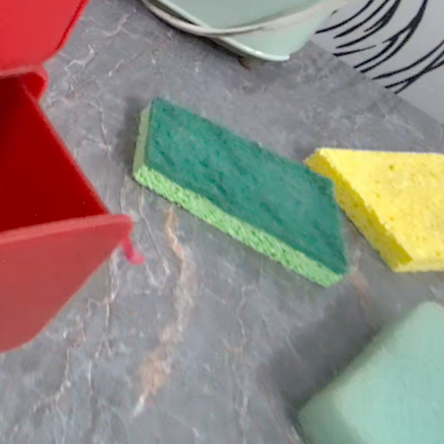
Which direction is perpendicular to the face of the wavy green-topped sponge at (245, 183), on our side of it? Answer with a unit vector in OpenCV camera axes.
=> (0.58, -0.54, -0.62)
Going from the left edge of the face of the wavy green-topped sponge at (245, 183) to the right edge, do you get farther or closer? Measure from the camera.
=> Farther
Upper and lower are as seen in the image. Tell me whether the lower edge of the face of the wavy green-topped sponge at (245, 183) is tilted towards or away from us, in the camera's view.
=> Towards
